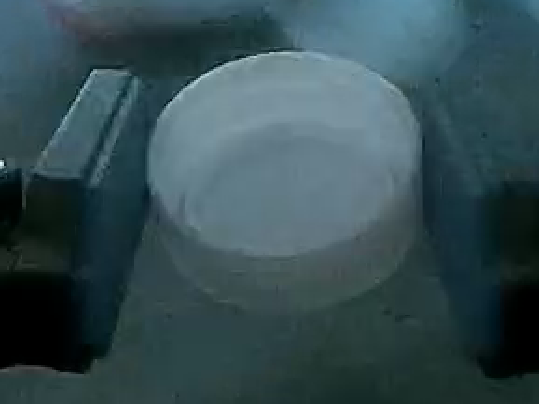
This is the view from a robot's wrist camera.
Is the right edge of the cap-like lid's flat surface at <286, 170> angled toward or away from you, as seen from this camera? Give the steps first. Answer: Normal (right, down, forward): x=-0.14, y=-0.42, z=-0.90
Result: toward me
